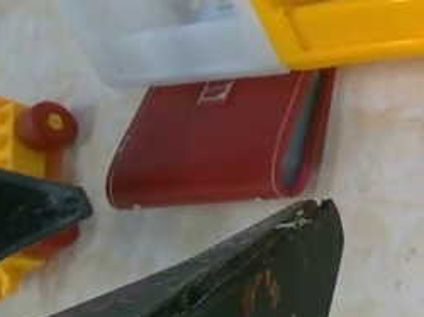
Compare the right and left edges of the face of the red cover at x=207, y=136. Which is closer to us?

The right edge.

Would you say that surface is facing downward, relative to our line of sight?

No.

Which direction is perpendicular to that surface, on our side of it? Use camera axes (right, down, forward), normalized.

(-0.68, -0.40, -0.61)

